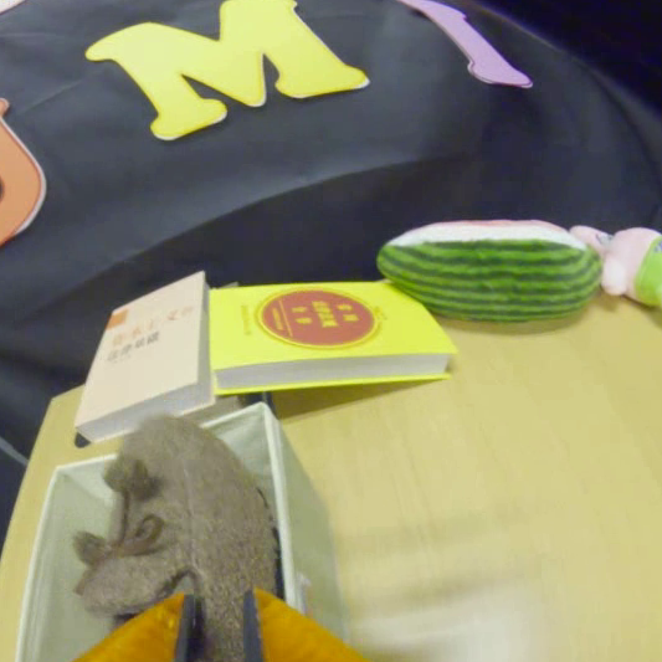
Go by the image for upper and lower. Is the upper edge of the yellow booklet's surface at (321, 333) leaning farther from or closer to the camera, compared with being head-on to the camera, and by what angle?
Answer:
57 degrees farther
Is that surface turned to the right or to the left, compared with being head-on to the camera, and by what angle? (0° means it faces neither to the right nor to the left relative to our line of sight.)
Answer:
8 degrees right
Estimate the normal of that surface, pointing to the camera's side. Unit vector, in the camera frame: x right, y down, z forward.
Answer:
x=0.09, y=-0.84, z=-0.53
